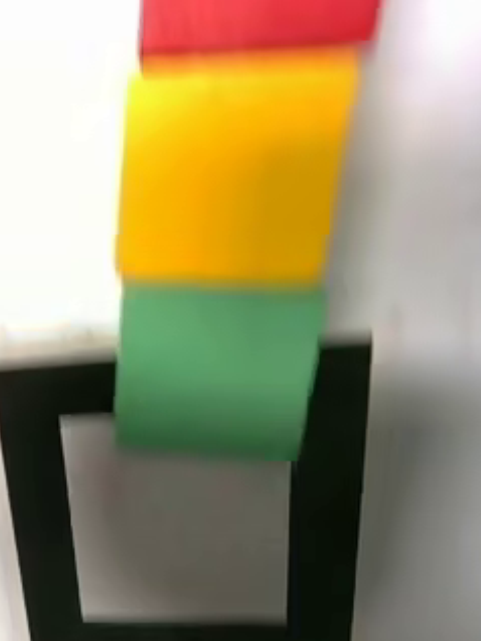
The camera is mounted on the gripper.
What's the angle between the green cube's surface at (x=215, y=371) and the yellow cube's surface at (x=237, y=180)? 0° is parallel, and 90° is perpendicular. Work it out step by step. Normal (right, down, forward): (0.07, 0.28, -0.96)
Other normal: (0.05, 0.25, -0.97)
Result: 2 degrees
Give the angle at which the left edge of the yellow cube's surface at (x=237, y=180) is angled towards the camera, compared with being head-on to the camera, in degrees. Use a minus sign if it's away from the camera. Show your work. Normal (right, down, forward): (0.05, 0.25, -0.97)
Result: 3
